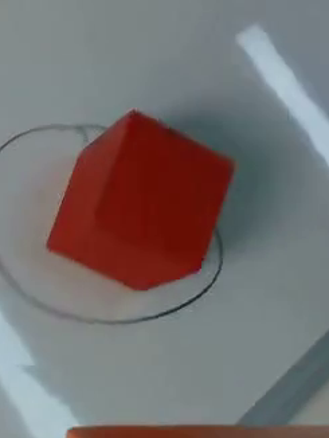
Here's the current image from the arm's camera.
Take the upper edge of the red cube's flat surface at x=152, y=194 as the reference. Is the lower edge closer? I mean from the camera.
yes
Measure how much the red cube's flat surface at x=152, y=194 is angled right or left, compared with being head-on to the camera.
27° right
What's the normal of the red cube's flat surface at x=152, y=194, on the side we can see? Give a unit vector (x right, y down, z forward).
x=0.45, y=-0.23, z=-0.86
